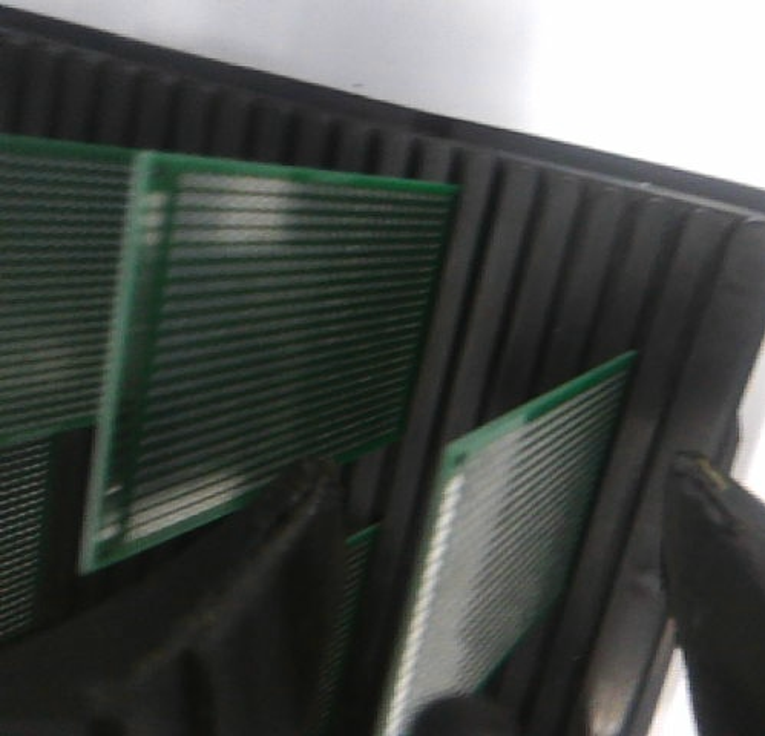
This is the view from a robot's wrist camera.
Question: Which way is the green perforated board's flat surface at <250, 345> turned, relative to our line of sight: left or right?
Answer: right

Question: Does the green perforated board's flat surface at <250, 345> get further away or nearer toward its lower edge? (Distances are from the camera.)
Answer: further away

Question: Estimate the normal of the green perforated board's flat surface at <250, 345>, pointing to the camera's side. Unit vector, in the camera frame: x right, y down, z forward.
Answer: (0.78, 0.34, -0.53)

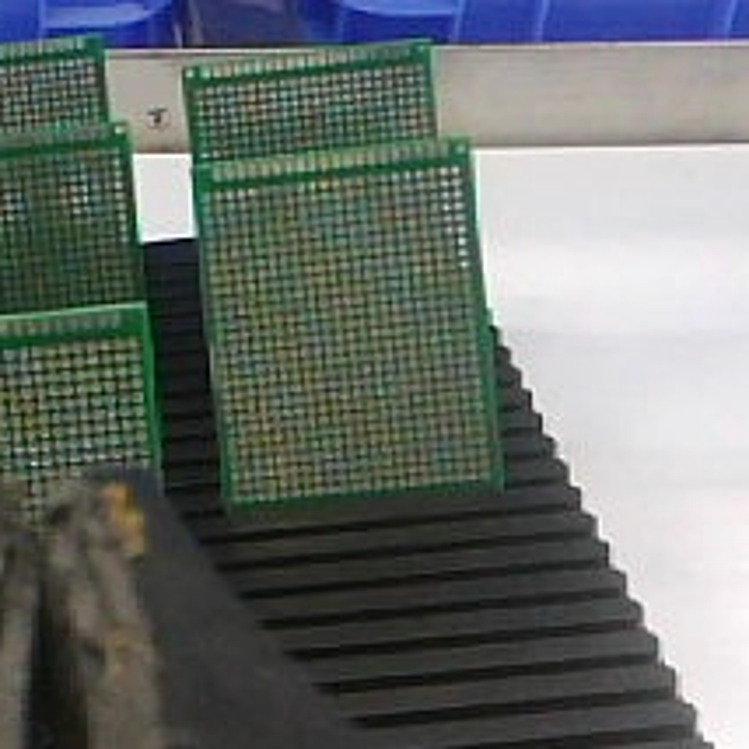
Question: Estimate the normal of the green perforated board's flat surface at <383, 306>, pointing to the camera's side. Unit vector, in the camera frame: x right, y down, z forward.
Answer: (0.21, 0.15, -0.97)

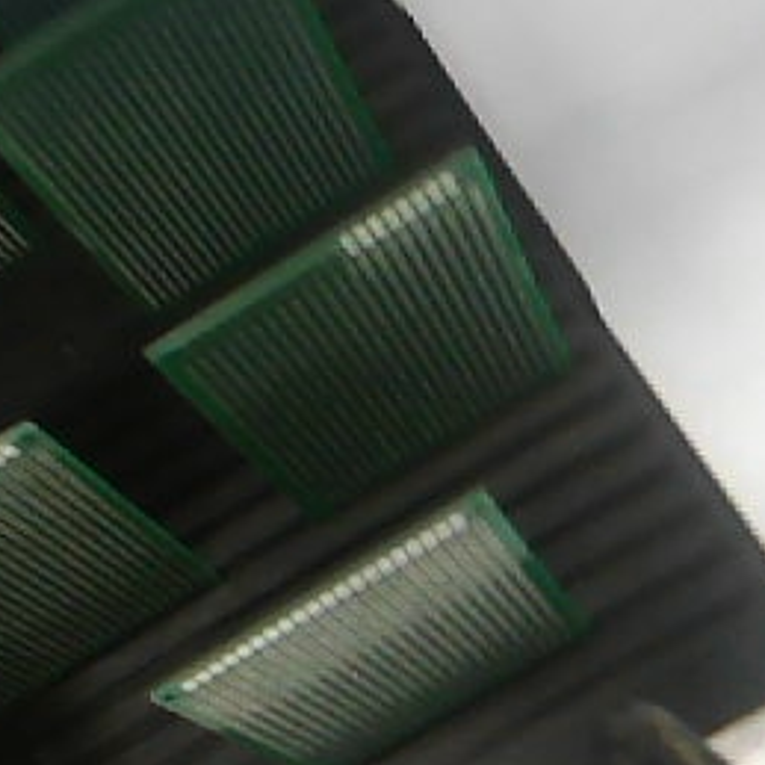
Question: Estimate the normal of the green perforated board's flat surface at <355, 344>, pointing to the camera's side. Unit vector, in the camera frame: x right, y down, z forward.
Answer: (0.46, 0.72, -0.52)

